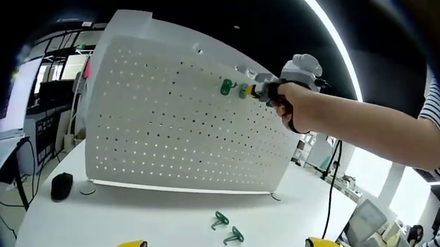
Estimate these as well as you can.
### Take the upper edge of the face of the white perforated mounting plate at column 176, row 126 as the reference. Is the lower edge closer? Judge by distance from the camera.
no

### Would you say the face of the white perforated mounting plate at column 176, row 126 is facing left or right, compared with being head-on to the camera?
right

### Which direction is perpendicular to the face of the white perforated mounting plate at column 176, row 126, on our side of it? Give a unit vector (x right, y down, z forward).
(0.42, 0.19, -0.89)

